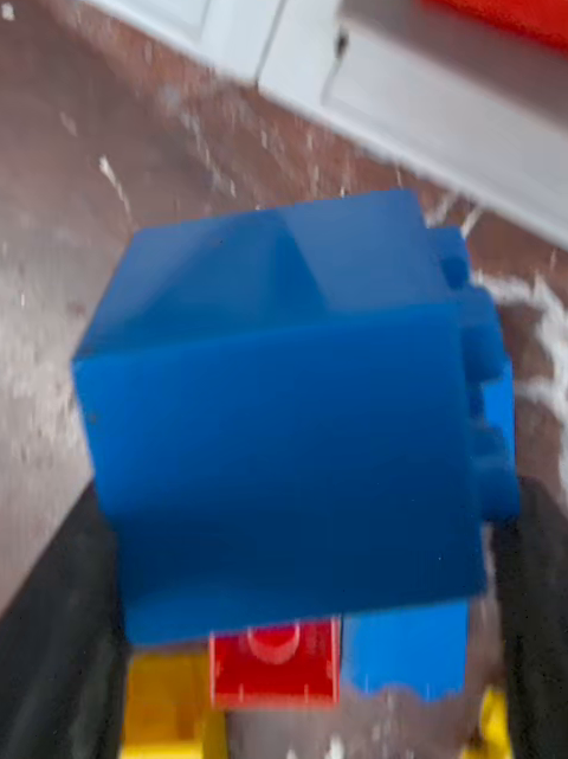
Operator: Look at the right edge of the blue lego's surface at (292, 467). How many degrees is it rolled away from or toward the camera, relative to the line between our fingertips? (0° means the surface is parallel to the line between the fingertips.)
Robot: 0 deg
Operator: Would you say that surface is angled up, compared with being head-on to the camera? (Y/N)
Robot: N
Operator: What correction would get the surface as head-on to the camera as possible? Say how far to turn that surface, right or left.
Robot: turn it right by 1 deg
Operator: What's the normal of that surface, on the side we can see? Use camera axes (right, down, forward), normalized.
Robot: x=-0.02, y=0.52, z=-0.85
